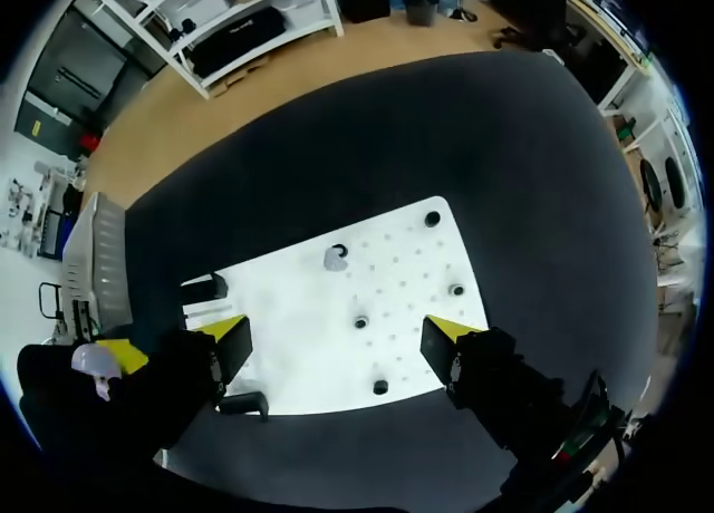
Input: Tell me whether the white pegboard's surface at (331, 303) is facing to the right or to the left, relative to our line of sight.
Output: Left
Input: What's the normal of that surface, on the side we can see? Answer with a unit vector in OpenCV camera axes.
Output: (-0.14, -0.11, -0.98)
